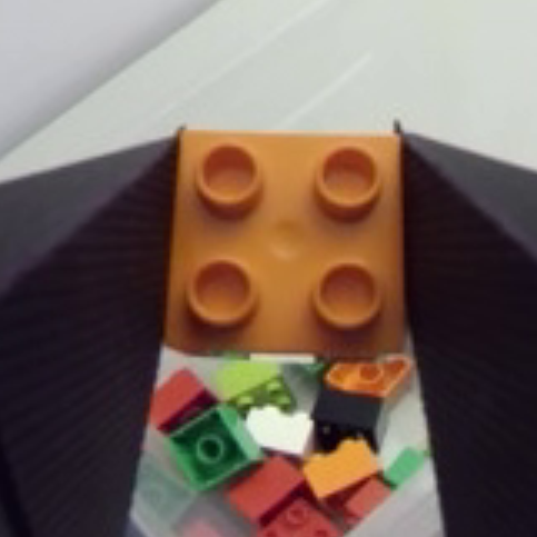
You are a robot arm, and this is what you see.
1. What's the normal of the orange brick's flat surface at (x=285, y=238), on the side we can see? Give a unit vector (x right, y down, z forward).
(-0.04, -0.02, -1.00)
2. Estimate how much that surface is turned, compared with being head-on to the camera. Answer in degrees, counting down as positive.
-3
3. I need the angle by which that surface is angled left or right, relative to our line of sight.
1 degree left
